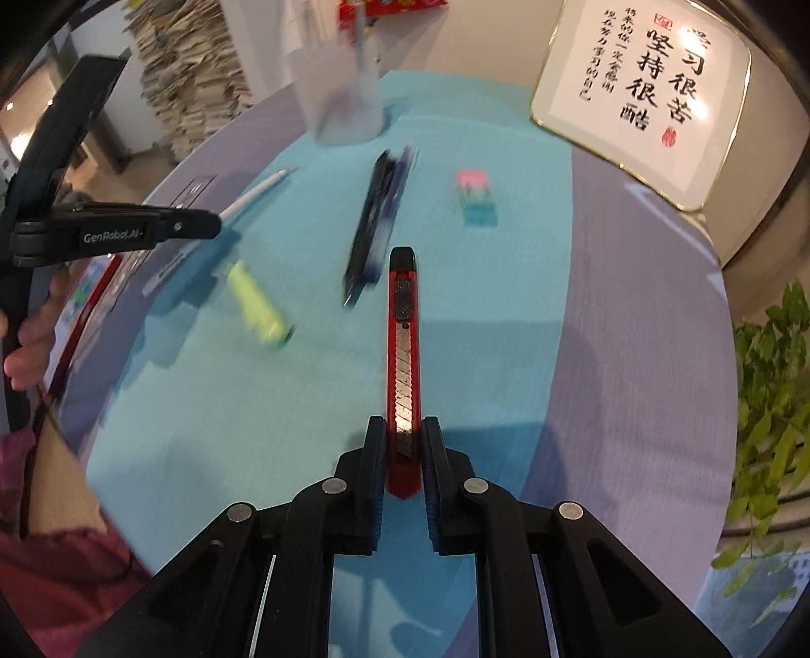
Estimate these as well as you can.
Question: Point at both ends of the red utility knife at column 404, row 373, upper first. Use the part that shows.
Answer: column 405, row 247 and column 402, row 499

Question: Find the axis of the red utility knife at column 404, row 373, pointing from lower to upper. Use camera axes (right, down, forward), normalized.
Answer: (0.01, -0.90, 0.45)

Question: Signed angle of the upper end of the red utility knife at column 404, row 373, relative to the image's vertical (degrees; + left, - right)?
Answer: -1

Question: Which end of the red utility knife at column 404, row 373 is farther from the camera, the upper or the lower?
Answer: The upper end.

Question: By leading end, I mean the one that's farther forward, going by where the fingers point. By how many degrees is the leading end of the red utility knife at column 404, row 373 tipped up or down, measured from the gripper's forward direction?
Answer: 52 degrees up.

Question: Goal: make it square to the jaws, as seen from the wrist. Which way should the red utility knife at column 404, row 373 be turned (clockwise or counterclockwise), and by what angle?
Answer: Turn it 1 degree counterclockwise.

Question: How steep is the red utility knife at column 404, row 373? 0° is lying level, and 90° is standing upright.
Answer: 1 degree.

